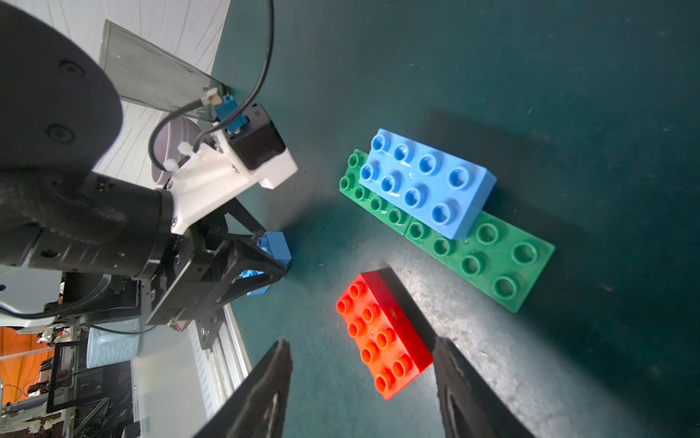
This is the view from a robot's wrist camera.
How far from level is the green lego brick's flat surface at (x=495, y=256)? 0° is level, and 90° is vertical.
4 degrees
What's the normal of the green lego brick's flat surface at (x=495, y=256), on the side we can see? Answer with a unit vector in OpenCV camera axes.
[-0.58, -0.10, -0.81]
